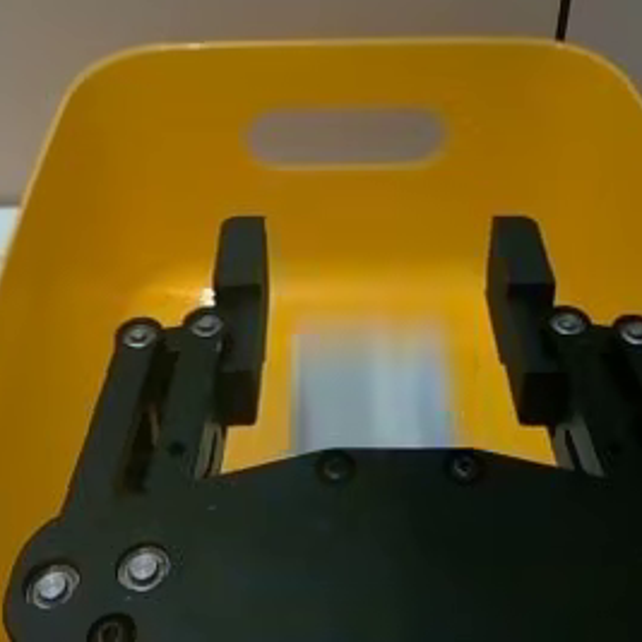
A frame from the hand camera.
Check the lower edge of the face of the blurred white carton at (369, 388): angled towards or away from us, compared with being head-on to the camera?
towards us

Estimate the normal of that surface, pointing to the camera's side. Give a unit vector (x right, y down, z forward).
[-0.01, -0.59, -0.81]

